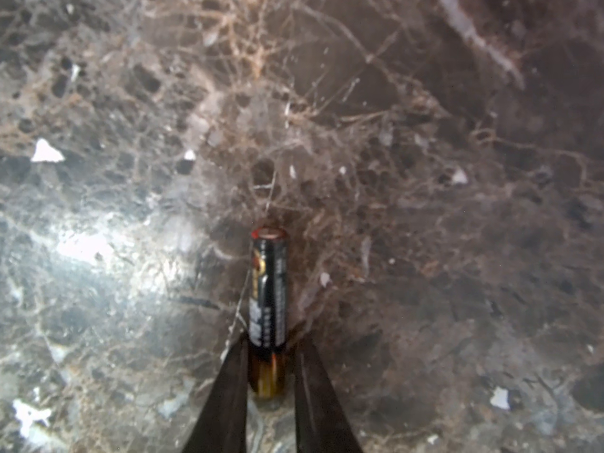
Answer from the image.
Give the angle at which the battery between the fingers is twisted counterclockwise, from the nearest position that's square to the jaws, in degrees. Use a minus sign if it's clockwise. -1
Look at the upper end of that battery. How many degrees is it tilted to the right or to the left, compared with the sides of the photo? 0°.
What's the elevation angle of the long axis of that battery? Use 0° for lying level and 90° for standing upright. 6°.
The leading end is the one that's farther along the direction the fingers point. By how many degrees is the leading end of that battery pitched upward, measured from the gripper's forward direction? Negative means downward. 69
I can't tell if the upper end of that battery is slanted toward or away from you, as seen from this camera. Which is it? Toward.
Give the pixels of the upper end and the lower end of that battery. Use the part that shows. 268,226 and 267,397
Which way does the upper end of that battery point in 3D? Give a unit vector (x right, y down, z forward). x=0.02, y=-0.97, z=-0.23
